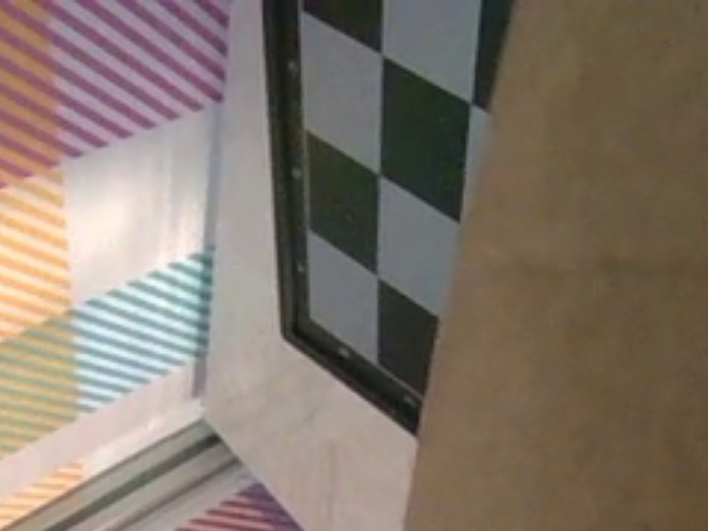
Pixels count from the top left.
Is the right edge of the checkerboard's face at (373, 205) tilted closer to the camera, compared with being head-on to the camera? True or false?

true

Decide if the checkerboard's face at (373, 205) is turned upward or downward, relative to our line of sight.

downward

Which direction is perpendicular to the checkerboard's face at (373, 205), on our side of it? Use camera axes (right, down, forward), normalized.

(-0.75, 0.37, -0.55)

